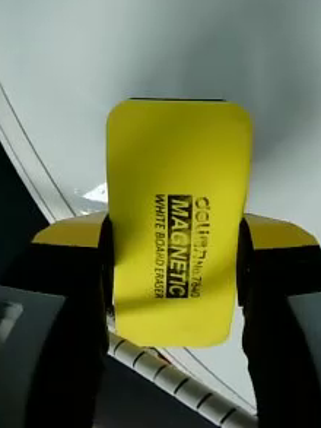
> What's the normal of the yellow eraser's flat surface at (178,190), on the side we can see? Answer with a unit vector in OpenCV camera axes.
x=0.01, y=0.29, z=-0.96
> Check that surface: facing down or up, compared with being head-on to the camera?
Down.
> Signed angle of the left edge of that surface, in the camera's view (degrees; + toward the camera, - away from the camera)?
4
